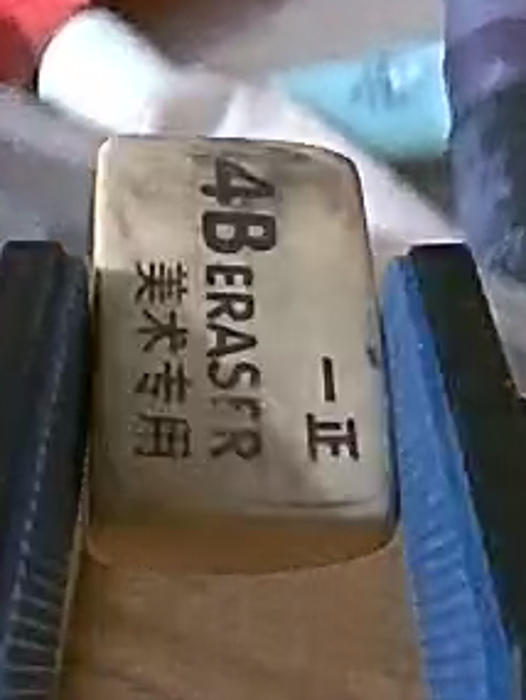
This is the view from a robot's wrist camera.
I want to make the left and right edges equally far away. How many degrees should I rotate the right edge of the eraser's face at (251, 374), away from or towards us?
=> turn it 3 degrees towards us
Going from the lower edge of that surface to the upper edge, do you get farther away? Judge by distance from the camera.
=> yep
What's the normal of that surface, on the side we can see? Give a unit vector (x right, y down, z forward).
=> (0.05, -0.37, -0.93)
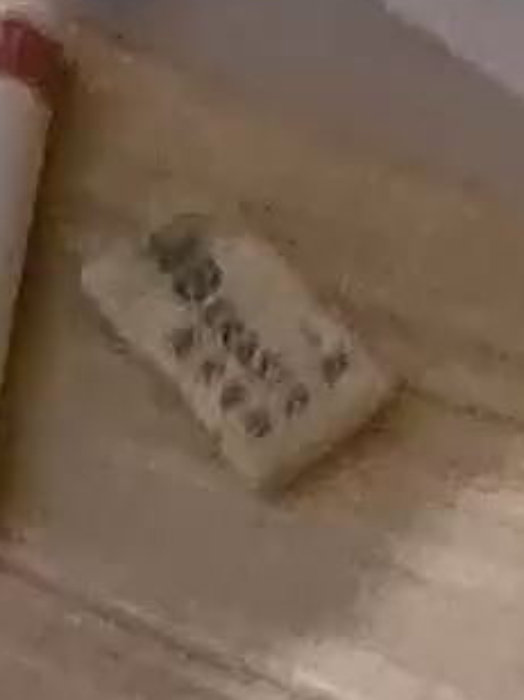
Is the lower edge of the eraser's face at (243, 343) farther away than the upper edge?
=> nope
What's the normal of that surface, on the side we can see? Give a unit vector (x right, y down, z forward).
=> (-0.04, -0.35, -0.93)
